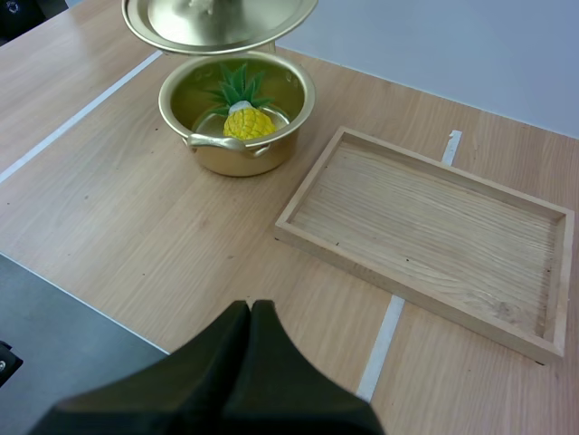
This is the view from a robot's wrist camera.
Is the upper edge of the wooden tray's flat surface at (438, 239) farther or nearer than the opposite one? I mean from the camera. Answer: farther
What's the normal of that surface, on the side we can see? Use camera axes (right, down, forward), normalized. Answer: x=0.01, y=-0.55, z=-0.83
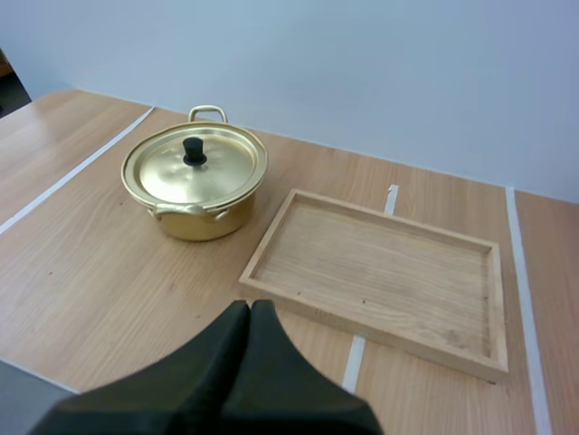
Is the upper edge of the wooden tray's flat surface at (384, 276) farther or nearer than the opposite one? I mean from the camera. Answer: farther
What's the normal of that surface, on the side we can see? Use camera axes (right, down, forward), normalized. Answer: x=0.04, y=-0.71, z=-0.70
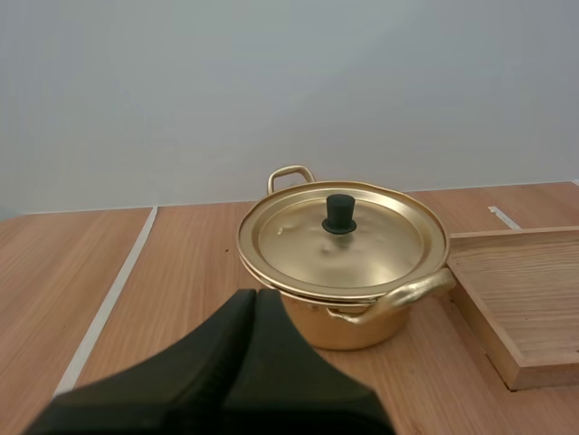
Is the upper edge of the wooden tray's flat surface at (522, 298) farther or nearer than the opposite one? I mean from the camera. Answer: farther
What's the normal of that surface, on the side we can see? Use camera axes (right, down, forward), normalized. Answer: x=-0.04, y=-0.86, z=-0.51
